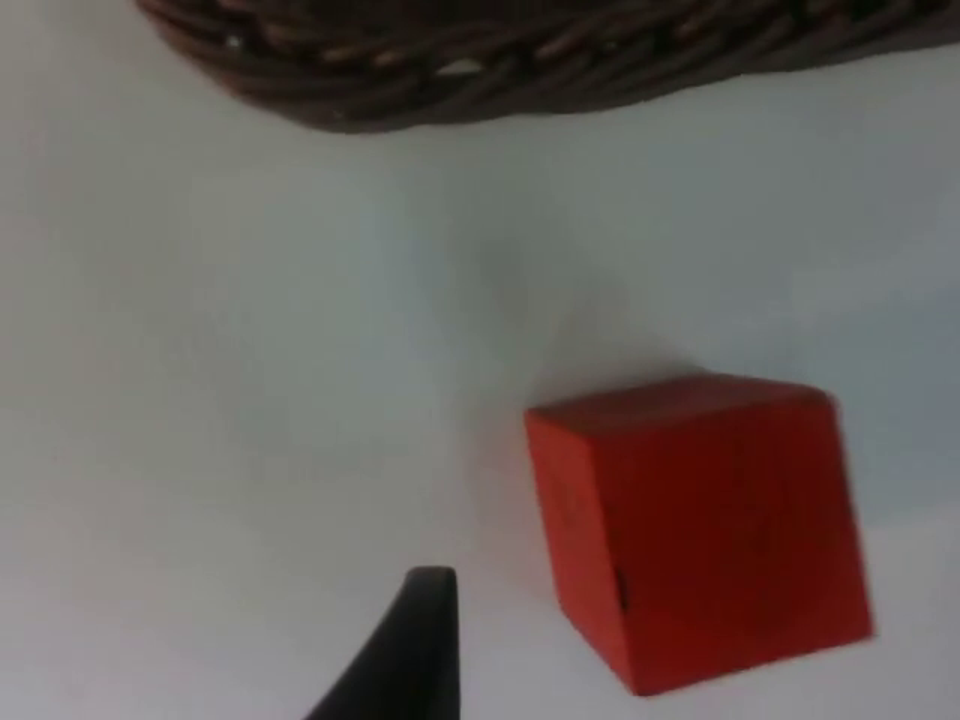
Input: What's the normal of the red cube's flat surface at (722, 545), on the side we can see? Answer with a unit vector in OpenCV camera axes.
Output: (0.14, 0.01, -0.99)
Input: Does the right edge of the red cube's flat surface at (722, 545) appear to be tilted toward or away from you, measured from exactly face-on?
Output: away
